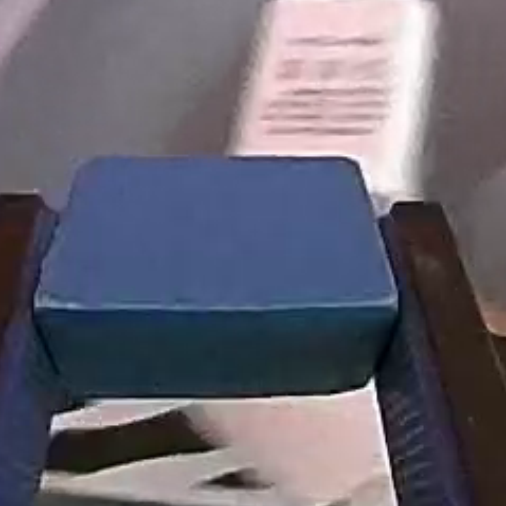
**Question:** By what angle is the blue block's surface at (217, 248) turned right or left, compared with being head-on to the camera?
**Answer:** 0 degrees

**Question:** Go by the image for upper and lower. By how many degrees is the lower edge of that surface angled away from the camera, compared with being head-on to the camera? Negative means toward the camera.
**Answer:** -56

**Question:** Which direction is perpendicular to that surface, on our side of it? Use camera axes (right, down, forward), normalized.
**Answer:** [0.01, -0.83, -0.56]

